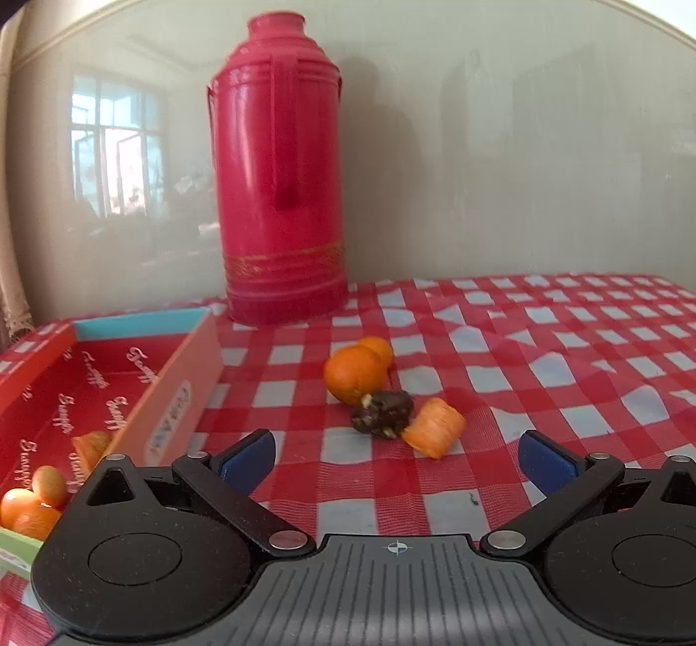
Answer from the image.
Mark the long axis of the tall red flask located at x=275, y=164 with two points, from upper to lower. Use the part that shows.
x=279, y=11 and x=287, y=321
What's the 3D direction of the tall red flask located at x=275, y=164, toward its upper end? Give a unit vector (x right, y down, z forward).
(-0.04, -0.90, -0.44)
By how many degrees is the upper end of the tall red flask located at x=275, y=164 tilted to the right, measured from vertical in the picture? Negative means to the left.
-1
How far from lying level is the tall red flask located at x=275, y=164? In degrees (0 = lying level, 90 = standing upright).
87 deg
